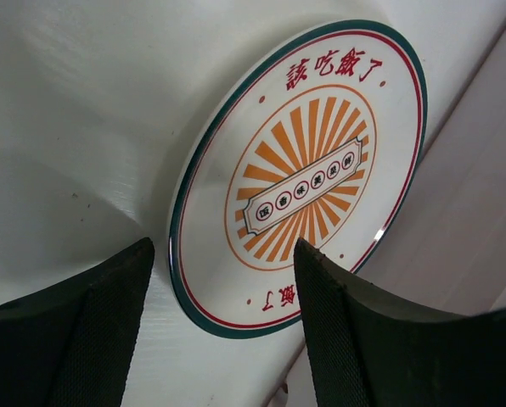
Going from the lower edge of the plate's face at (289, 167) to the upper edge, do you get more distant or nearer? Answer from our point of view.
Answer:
nearer
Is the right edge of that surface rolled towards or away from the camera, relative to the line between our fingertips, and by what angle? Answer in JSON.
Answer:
{"direction": "away", "degrees": 33}
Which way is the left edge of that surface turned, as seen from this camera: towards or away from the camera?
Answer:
towards
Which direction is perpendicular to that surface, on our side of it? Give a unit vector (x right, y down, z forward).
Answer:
(0.57, 0.45, -0.68)
